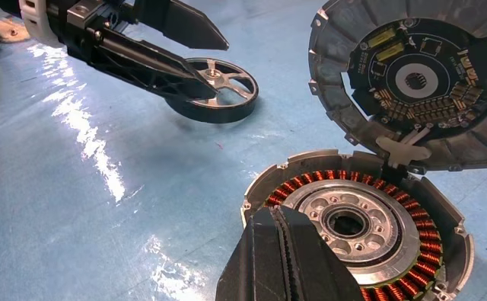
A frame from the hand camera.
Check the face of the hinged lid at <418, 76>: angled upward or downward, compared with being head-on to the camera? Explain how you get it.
Normal (right, down, forward): [-0.64, 0.65, -0.41]
Result: Down.

